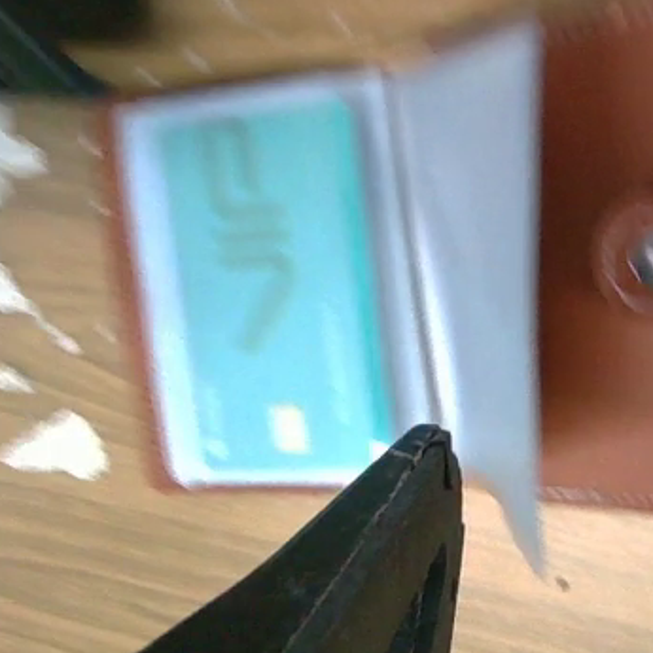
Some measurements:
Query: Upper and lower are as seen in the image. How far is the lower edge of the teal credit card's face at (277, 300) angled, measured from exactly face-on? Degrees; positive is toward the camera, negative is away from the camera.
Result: -13
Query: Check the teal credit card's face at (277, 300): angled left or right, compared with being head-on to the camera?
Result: Left.
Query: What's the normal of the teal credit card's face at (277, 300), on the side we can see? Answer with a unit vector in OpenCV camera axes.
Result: (-0.54, 0.22, -0.82)
